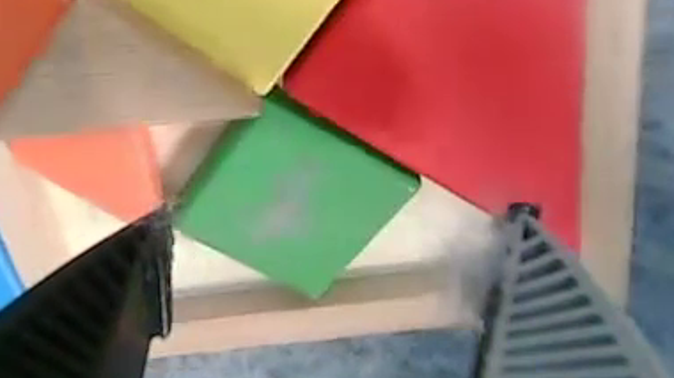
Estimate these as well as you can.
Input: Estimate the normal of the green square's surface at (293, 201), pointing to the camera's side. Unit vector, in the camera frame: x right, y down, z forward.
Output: x=0.07, y=0.59, z=-0.80
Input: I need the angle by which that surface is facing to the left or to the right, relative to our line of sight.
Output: 2 degrees right
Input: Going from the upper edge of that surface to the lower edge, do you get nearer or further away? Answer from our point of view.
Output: further away
